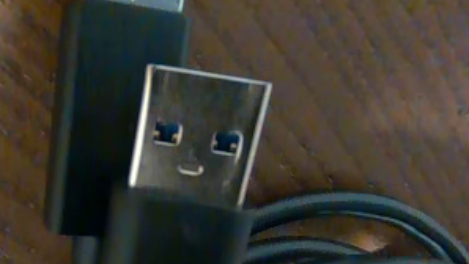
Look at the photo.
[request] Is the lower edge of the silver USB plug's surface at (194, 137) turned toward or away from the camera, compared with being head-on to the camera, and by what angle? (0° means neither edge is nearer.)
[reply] away by 2°
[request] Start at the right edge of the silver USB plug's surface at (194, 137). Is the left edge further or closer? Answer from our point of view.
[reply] closer
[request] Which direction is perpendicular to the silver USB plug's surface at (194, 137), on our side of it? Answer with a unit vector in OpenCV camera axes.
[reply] x=0.22, y=0.03, z=-0.97
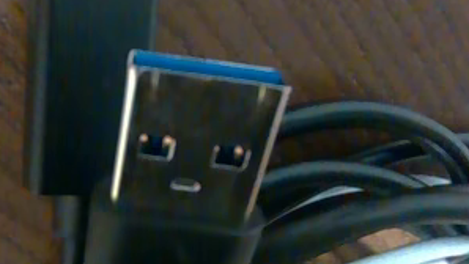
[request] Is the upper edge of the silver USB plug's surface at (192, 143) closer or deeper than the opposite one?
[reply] closer
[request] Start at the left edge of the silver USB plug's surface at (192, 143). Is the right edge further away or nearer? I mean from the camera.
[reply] further away
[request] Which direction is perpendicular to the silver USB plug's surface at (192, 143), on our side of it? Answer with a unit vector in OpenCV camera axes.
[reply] x=0.24, y=0.35, z=-0.91
